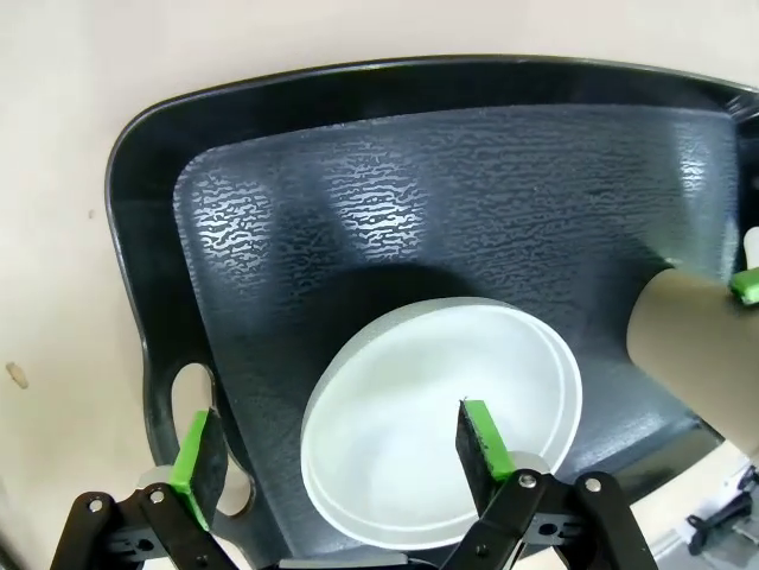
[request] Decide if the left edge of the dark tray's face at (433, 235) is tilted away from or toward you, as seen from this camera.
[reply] toward
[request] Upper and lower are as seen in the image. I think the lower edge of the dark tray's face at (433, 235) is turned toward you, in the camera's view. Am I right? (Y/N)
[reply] N
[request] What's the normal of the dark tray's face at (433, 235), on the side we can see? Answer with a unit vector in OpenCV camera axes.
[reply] x=0.22, y=0.27, z=-0.94
